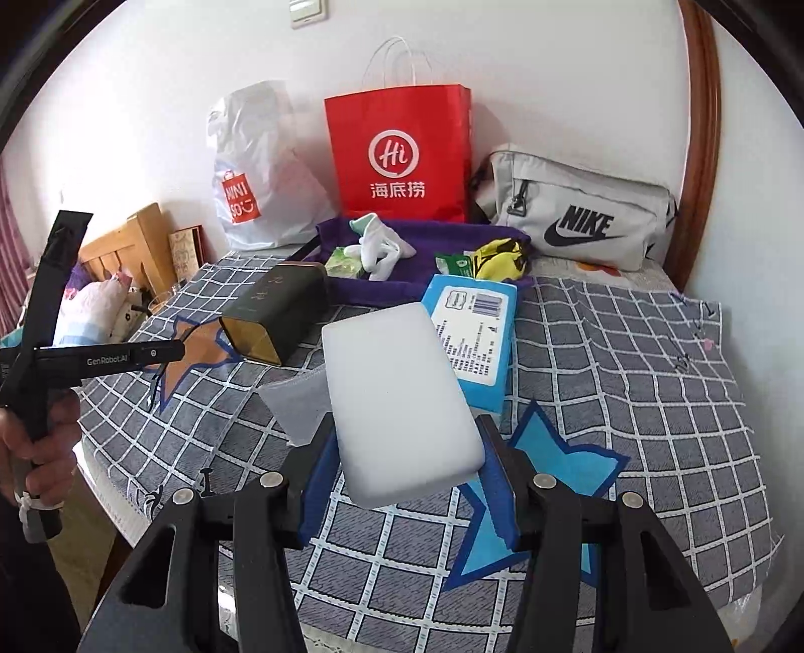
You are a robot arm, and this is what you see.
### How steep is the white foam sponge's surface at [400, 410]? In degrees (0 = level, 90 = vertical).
12°

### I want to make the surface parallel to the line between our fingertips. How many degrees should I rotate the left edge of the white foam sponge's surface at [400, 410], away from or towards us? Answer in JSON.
{"turn": "towards", "degrees": 3}

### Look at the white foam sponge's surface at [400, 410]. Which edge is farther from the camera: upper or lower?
upper

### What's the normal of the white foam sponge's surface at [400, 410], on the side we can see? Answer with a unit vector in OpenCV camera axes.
[-0.06, -0.61, -0.79]

